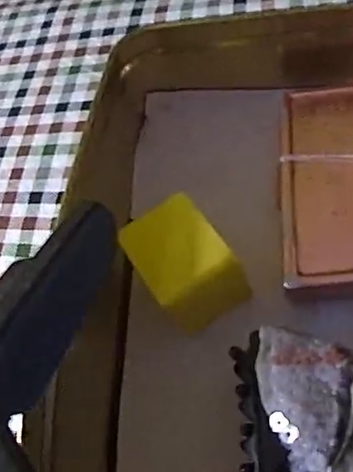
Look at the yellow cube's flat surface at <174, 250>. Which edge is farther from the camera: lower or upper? upper
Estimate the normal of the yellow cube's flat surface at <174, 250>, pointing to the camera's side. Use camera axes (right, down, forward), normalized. (-0.27, -0.40, -0.88)
